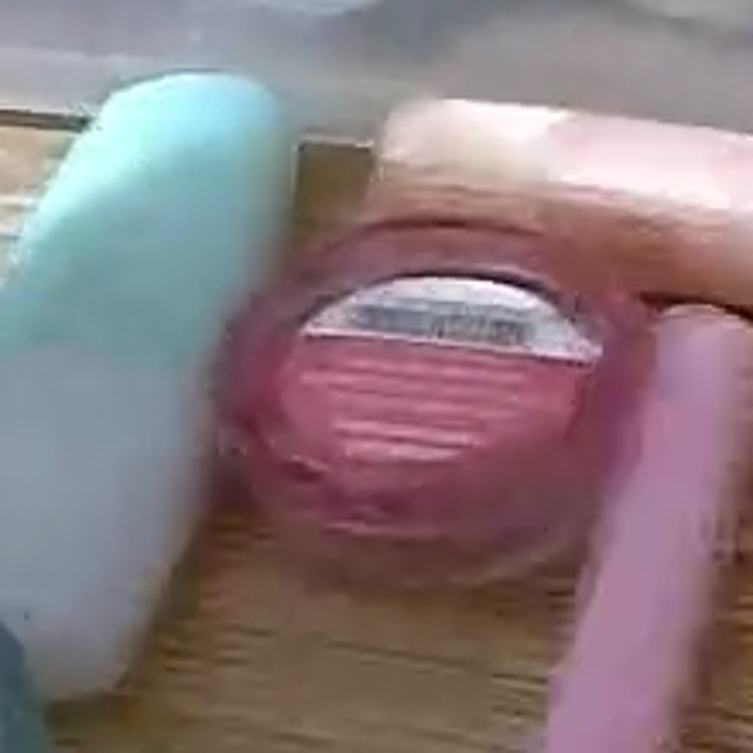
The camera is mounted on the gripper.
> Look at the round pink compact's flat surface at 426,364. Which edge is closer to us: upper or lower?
Lower.
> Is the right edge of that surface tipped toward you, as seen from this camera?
Yep.
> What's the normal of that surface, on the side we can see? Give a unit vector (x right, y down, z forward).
[-0.17, -0.75, -0.64]
